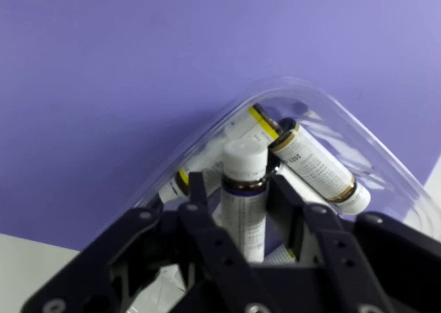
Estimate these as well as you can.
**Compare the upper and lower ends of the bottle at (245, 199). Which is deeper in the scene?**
The lower end.

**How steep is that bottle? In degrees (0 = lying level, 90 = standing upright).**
2 degrees.

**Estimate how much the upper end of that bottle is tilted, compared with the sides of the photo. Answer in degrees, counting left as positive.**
2

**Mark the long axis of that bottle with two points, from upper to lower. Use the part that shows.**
(243, 138) and (247, 262)

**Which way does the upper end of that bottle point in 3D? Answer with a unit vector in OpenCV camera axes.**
[-0.06, -0.94, -0.34]

